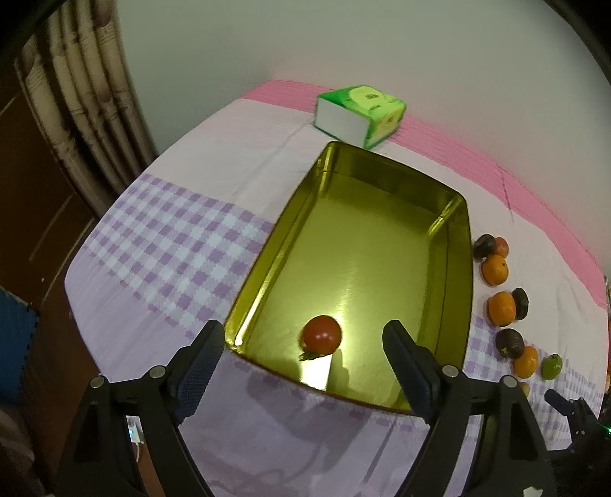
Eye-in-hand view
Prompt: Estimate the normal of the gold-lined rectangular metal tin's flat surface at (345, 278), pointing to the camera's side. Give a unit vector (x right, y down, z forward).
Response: [0.09, -0.49, -0.86]

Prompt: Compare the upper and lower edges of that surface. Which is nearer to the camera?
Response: lower

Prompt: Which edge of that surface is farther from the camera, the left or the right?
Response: right

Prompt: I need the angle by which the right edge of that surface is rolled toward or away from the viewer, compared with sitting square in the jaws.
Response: 4° away

